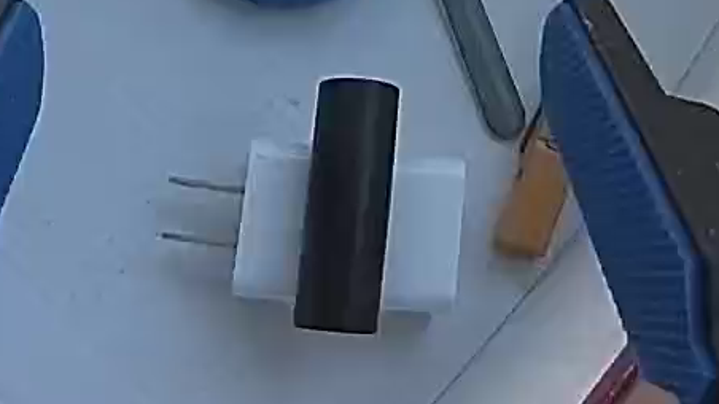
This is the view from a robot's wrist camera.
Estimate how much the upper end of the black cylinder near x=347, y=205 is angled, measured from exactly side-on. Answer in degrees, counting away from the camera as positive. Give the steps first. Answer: Ends: upper x=359, y=78; lower x=334, y=332
Axis, lower to upper (right, down, forward): (0.08, -1.00, -0.01)
Result: -1
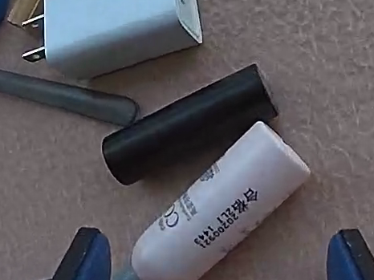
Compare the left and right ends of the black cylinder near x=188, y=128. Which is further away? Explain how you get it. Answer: Ends: right x=267, y=88; left x=108, y=167
Axis, left to right (right, down, forward): (0.87, -0.43, -0.23)
Result: Left.
